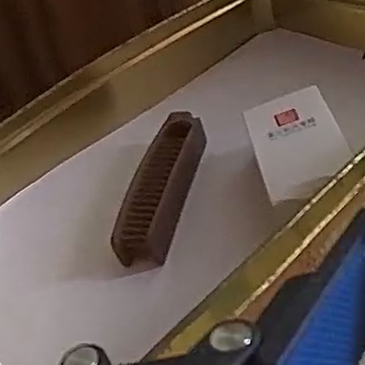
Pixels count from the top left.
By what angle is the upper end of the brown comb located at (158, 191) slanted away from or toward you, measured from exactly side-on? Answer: away by 46°
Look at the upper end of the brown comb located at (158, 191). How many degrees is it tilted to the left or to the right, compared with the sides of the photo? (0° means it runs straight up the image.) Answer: right by 21°
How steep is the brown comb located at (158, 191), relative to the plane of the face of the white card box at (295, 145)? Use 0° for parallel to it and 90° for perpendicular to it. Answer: 1°
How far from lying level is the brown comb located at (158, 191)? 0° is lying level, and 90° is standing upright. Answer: 0°
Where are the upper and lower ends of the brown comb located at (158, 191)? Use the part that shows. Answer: (191, 113) and (130, 270)
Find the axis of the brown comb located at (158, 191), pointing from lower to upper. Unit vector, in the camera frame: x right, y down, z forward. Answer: [0.28, -0.63, 0.72]
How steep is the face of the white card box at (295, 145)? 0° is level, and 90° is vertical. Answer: 2°
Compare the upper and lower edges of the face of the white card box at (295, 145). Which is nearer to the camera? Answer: lower
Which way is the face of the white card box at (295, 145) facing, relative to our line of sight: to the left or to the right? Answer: left
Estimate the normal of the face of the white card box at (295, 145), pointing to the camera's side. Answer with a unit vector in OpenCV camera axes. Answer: [-0.36, -0.75, -0.56]
